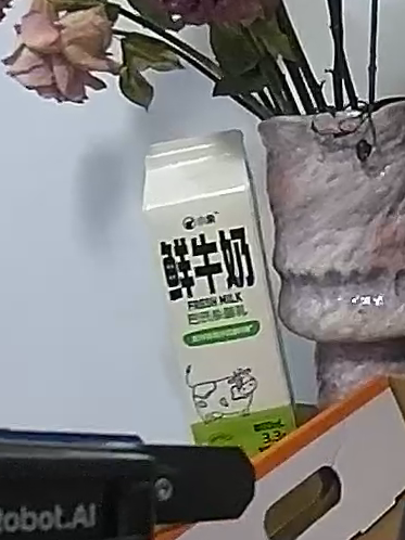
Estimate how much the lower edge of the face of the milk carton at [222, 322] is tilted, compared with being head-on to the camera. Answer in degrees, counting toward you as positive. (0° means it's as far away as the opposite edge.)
-14
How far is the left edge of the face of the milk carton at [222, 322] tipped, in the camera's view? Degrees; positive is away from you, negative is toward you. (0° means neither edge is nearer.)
4
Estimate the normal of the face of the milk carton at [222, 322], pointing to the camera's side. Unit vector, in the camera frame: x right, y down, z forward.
x=-0.10, y=0.18, z=-0.98
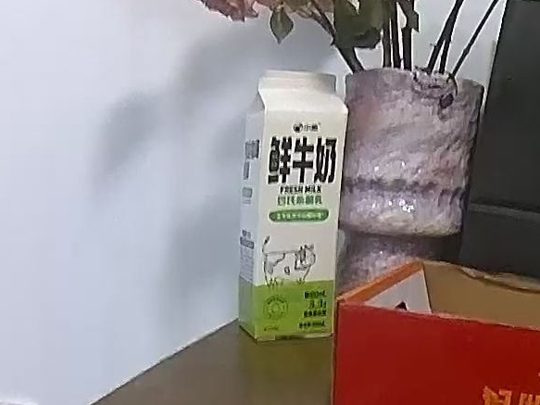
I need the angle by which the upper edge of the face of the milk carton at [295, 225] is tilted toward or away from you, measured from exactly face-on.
toward by 5 degrees
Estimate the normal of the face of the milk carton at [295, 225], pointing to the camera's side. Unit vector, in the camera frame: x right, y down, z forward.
x=0.25, y=0.04, z=-0.97
